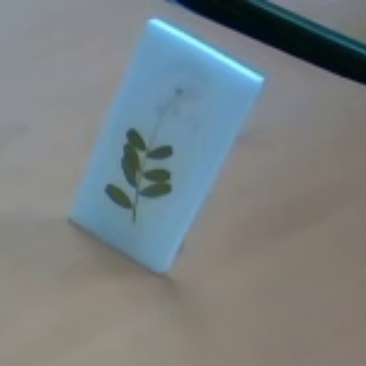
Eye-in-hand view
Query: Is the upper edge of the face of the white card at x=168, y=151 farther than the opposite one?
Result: nope
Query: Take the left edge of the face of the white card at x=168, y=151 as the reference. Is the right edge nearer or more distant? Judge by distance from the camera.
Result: nearer
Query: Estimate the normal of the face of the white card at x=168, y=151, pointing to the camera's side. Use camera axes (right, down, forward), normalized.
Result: [-0.61, 0.15, -0.77]
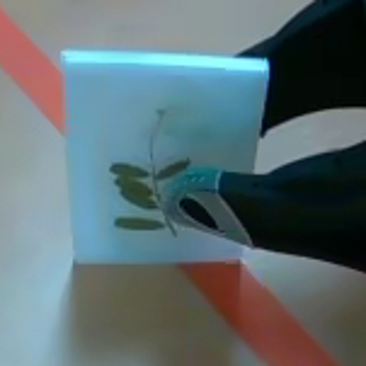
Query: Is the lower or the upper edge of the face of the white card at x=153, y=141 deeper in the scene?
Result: lower
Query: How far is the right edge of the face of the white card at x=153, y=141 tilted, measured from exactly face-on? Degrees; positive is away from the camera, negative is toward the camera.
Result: 0
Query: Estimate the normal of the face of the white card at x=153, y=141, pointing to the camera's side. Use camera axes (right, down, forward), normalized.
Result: [0.02, 0.72, -0.69]
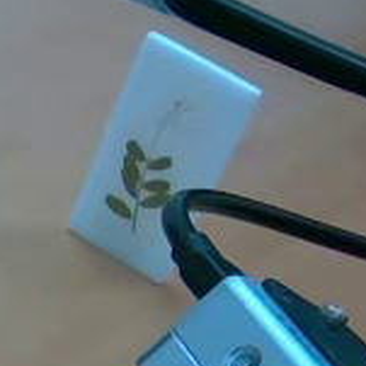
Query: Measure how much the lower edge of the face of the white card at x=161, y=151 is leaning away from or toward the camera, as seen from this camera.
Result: away by 1°
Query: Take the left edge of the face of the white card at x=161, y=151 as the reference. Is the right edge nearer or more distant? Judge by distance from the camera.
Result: nearer
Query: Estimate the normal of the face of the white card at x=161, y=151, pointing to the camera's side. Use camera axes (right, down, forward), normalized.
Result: [-0.58, 0.03, -0.82]
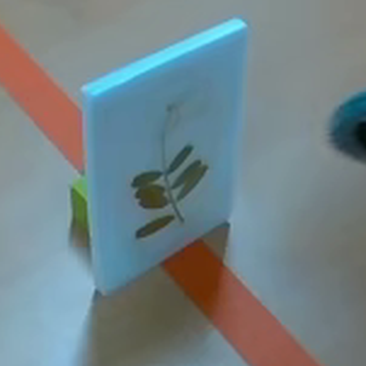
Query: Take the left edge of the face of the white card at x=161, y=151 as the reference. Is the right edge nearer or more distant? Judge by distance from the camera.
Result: more distant
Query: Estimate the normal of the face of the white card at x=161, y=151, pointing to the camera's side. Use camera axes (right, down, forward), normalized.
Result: [0.61, 0.58, -0.55]
